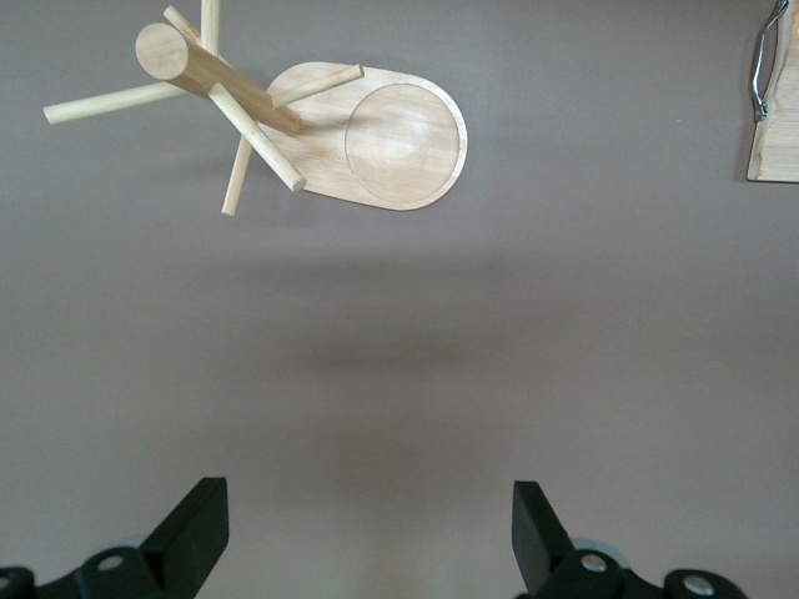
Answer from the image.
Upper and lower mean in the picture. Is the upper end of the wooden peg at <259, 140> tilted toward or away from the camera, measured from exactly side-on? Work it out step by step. Ends: upper <212, 87>; lower <301, 188>
Axis, lower to upper (right, down, forward): (-0.65, -0.74, 0.18)
Result: Away from the camera.
